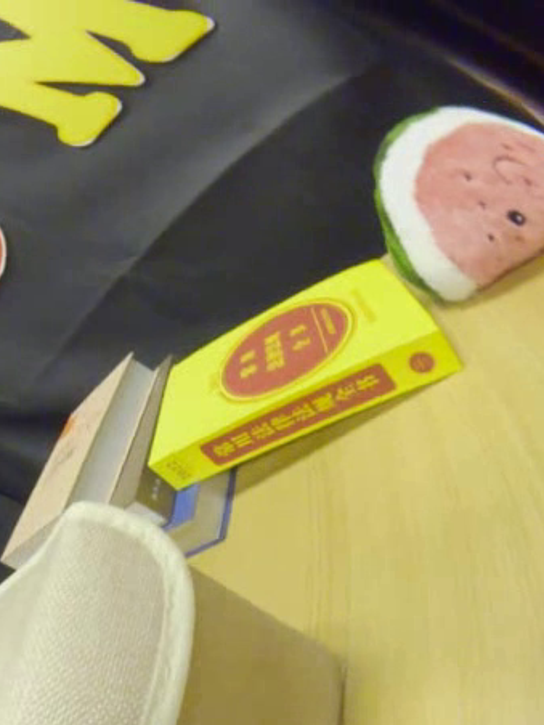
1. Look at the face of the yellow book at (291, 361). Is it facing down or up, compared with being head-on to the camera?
up
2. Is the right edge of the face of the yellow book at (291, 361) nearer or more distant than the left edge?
nearer
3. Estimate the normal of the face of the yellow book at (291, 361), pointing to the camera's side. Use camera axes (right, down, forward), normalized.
x=-0.57, y=-0.68, z=-0.45
